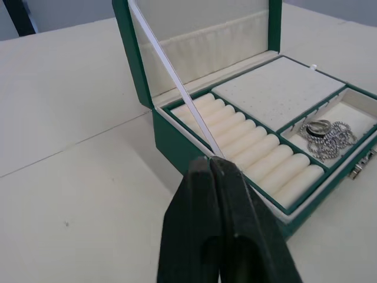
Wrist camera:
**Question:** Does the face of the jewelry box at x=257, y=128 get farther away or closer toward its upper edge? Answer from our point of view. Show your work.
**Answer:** Normal (right, down, forward): x=0.02, y=-0.69, z=-0.73
Result: farther away

